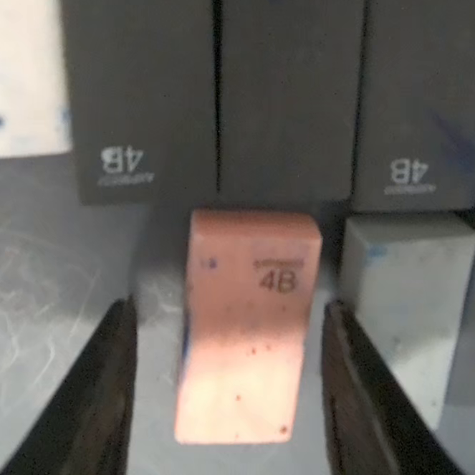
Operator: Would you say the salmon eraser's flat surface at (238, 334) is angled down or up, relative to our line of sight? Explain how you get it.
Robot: Normal (right, down, forward): [0.08, 0.52, -0.85]
Result: Down.
